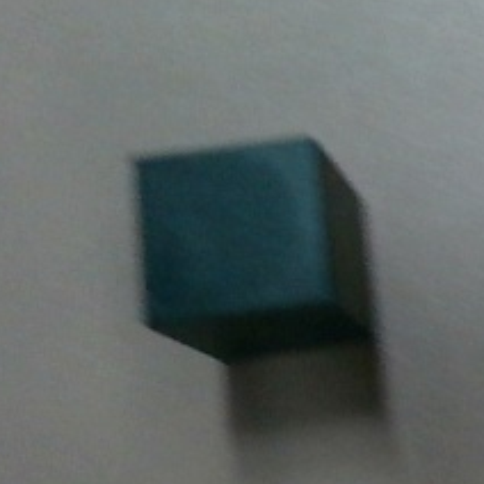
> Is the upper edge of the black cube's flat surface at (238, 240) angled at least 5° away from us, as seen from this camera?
yes
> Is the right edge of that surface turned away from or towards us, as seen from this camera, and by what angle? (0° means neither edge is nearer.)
22° towards us
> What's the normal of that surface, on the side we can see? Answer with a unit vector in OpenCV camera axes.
x=-0.35, y=-0.31, z=-0.88
